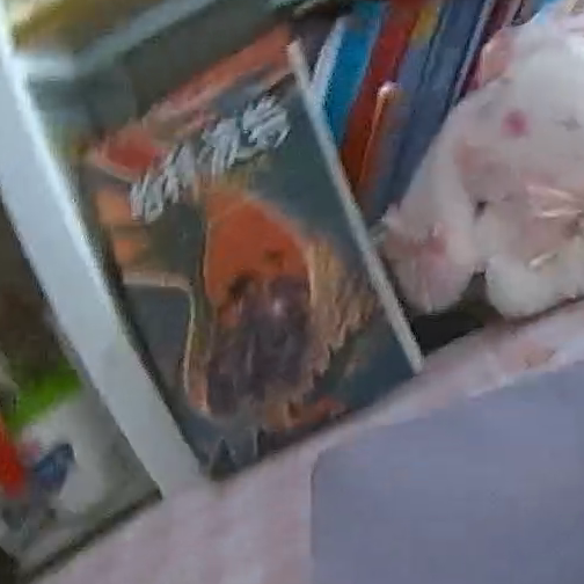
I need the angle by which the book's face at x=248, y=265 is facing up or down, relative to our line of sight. 4° down
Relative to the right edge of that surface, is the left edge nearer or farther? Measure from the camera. Farther
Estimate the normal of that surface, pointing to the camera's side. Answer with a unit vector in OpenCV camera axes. (-0.38, 0.09, -0.92)
